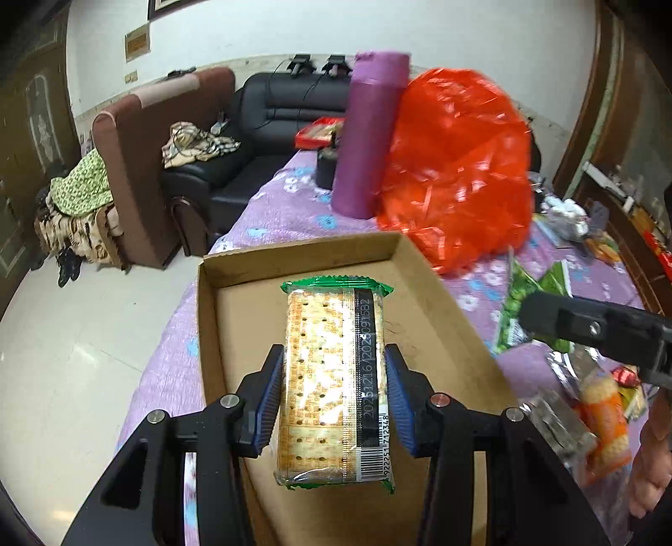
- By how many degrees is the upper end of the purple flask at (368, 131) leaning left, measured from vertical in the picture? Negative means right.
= -12
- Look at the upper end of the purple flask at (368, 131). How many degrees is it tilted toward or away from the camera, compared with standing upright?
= away by 9 degrees
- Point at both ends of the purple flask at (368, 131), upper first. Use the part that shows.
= (384, 48) and (350, 217)
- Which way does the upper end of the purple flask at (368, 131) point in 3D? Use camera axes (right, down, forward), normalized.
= (0.15, -0.77, -0.63)
